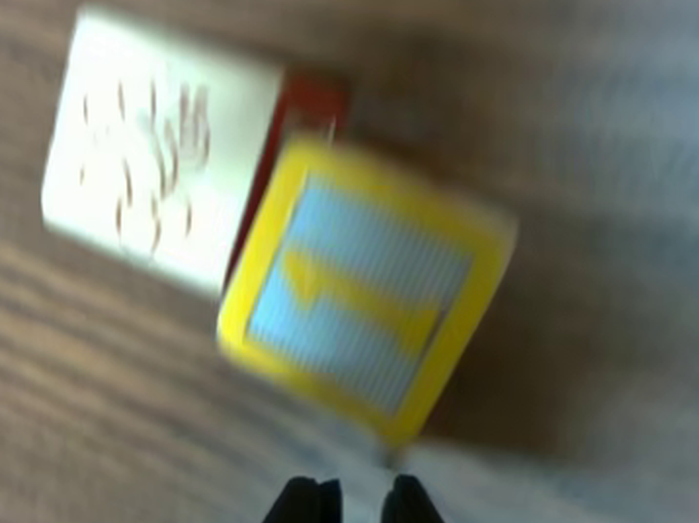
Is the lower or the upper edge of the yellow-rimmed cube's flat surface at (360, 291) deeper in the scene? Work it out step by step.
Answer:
Normal (right, down, forward): [-0.25, 0.12, -0.96]
Result: lower
